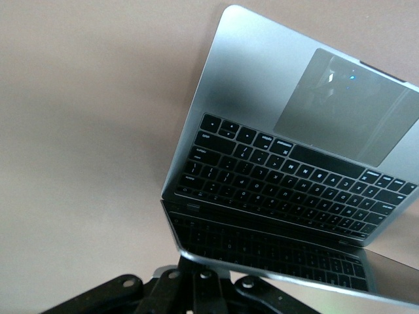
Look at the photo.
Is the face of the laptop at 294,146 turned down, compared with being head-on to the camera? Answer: yes
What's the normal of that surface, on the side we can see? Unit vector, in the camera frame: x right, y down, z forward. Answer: (0.04, 0.52, -0.85)
